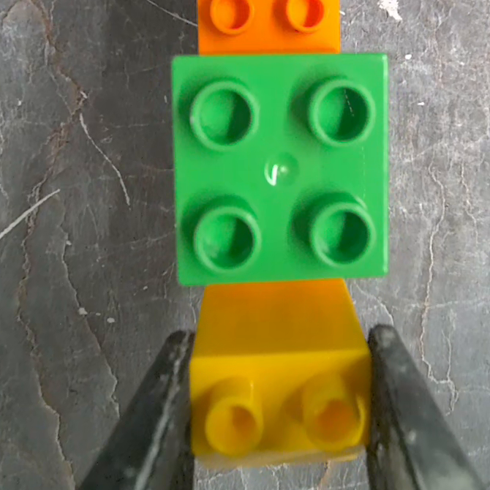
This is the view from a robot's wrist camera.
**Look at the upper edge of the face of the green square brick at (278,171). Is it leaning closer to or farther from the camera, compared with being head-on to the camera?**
Closer.

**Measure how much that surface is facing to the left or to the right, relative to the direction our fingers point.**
3 deg right.

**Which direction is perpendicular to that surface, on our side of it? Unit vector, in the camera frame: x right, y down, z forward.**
x=-0.01, y=0.34, z=-0.94

